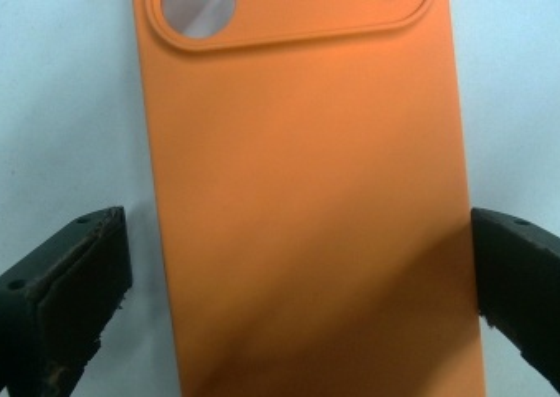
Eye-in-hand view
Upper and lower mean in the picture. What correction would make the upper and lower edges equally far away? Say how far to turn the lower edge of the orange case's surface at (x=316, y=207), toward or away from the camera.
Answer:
Turn it 5° toward the camera
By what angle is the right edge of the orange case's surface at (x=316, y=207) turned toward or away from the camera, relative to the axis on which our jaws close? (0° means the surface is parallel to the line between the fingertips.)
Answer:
0°
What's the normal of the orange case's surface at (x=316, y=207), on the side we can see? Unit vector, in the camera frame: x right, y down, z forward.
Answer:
(0.05, 0.05, -1.00)
